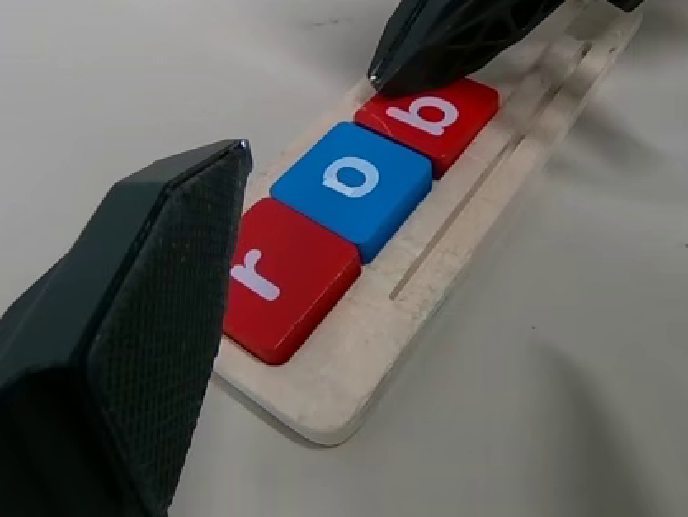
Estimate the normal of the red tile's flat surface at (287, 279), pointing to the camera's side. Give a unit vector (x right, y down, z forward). [-0.13, -0.55, -0.82]
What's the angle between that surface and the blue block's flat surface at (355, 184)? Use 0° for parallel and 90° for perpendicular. 1 deg
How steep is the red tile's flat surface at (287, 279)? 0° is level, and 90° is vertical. 2 deg
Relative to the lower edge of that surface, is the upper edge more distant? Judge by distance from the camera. yes
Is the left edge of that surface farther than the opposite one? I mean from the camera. yes
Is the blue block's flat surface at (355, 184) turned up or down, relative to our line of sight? up
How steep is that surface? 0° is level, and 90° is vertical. 3 deg
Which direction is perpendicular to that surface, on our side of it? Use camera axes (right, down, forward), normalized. [-0.11, -0.54, -0.83]
